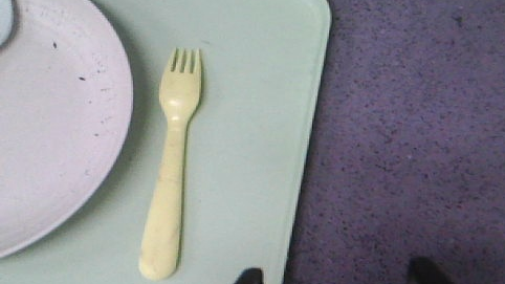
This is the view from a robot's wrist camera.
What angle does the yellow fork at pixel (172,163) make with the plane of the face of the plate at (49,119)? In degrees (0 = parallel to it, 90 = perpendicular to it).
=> 2°.
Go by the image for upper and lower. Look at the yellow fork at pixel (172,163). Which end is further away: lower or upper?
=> Upper.
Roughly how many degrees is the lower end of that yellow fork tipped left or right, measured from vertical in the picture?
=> Left by 7°.
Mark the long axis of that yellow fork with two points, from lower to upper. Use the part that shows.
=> (158,279) and (185,48)
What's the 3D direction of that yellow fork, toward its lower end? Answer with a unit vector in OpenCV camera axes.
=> x=-0.07, y=0.94, z=-0.35
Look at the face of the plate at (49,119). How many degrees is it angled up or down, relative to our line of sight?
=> Up by 21°.
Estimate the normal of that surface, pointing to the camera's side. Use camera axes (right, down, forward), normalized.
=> x=-0.02, y=-0.31, z=-0.95
